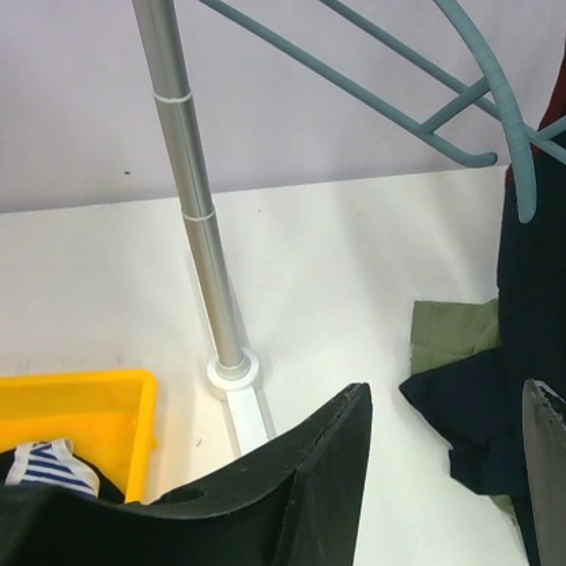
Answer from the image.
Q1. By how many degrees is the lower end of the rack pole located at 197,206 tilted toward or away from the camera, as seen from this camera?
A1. 47 deg away

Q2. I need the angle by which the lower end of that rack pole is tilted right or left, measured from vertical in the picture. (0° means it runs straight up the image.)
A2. 13 deg right

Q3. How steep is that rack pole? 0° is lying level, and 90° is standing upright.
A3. 88 deg

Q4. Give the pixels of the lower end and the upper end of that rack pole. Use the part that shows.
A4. 236,379 and 151,0

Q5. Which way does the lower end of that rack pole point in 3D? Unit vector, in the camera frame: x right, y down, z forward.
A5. x=0.04, y=0.64, z=0.77

